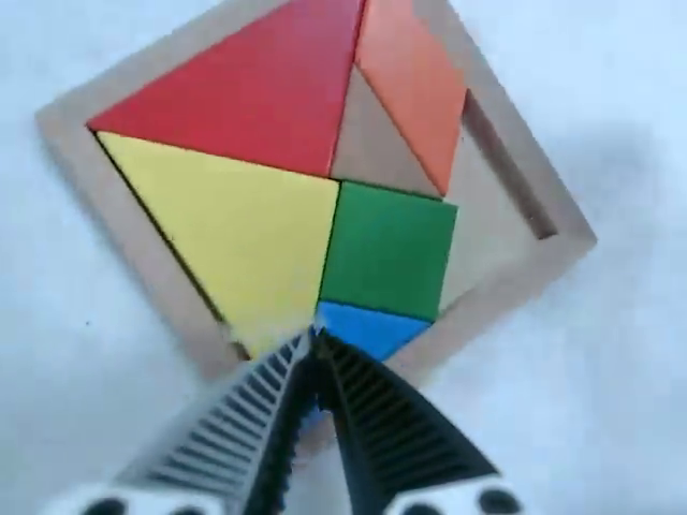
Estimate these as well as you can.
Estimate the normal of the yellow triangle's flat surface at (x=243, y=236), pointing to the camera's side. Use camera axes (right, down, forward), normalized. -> x=0.13, y=0.02, z=-0.99
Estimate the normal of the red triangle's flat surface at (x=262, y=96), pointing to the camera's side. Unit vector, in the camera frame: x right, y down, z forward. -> x=0.13, y=-0.01, z=-0.99
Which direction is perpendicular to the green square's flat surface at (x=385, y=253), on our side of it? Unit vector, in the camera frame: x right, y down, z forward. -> x=0.14, y=0.00, z=-0.99
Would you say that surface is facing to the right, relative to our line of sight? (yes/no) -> Yes.
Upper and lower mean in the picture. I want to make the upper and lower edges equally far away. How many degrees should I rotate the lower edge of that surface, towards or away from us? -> Turn it away from us by 1°.
